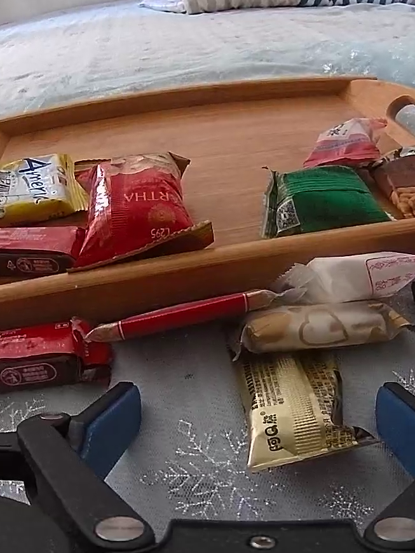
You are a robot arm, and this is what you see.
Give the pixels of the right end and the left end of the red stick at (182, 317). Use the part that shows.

(279, 294) and (84, 339)

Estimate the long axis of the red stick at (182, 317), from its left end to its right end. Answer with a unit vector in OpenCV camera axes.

[0.97, -0.22, -0.02]

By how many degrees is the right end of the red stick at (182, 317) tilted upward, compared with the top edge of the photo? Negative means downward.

13

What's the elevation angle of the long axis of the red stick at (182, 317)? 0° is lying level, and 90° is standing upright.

7°

